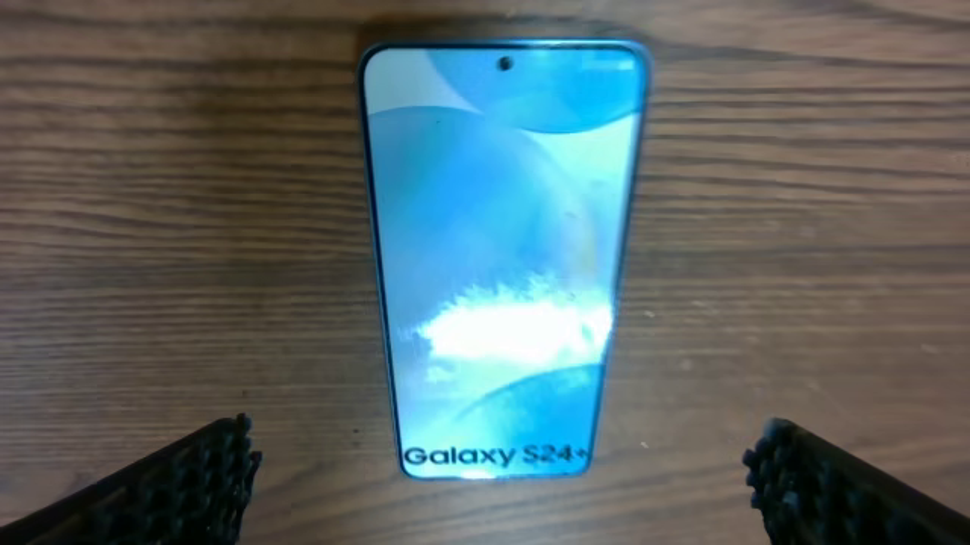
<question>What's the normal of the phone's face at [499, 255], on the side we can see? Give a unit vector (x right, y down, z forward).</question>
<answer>(0.03, 0.46, -0.89)</answer>
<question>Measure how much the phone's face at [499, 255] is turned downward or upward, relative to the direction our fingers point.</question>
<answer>1° downward</answer>
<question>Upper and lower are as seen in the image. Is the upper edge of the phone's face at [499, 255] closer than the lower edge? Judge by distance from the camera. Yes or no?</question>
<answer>yes</answer>
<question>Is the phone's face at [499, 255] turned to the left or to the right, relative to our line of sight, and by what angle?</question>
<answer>4° to the right</answer>
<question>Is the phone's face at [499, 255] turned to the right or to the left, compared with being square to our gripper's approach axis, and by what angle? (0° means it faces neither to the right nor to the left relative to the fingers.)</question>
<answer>2° to the right</answer>
